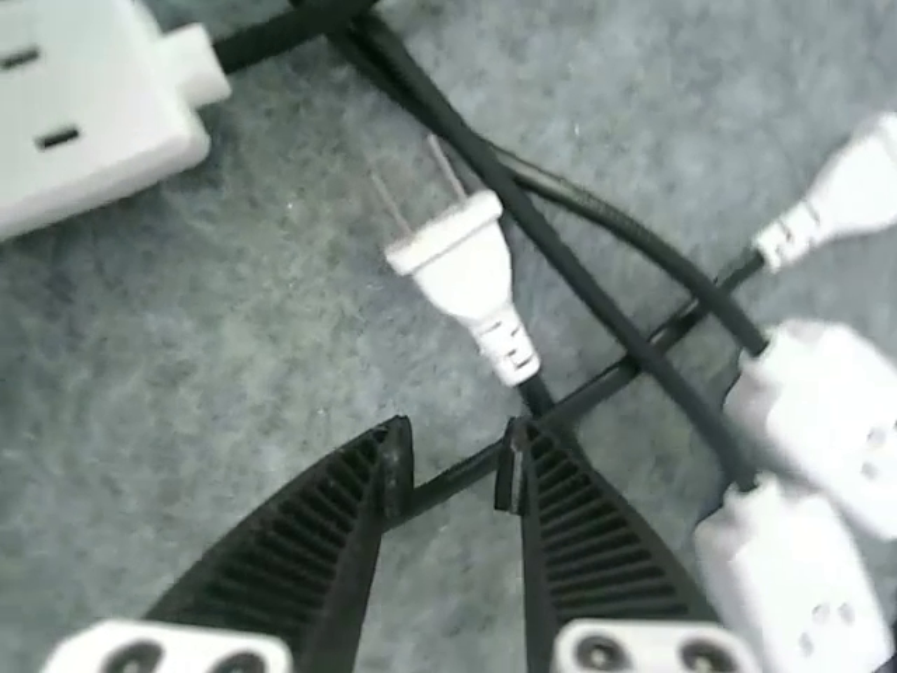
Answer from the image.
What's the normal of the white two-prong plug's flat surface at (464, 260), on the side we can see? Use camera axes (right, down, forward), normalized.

x=0.16, y=0.12, z=-0.98

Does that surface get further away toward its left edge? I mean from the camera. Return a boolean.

False

